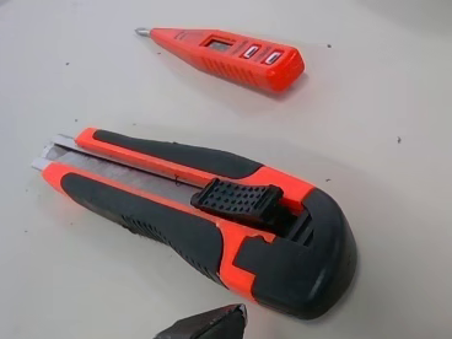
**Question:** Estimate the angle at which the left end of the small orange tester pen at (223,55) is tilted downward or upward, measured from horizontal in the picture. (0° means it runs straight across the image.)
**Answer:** 15° up

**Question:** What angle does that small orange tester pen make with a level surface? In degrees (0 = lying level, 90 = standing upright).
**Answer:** 2°

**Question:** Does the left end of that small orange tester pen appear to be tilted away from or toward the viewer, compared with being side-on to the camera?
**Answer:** away

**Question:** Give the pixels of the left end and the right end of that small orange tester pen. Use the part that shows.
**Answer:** (135,31) and (302,76)

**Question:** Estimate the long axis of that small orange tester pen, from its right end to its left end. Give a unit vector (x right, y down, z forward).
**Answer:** x=-0.58, y=-0.26, z=0.77

